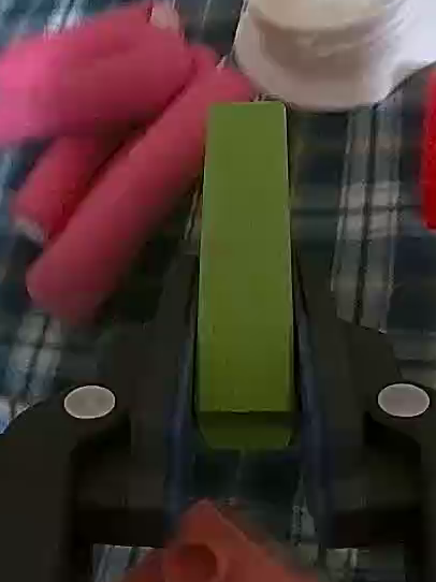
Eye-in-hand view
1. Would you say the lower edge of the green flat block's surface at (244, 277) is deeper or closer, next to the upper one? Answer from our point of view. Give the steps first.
Normal (right, down, forward): x=-0.14, y=-0.39, z=-0.91
Result: closer
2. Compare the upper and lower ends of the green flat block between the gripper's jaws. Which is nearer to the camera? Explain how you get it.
Ends: upper (245, 102); lower (248, 453)
Axis, lower to upper (right, down, forward): x=0.01, y=-0.92, z=0.39
Result: lower
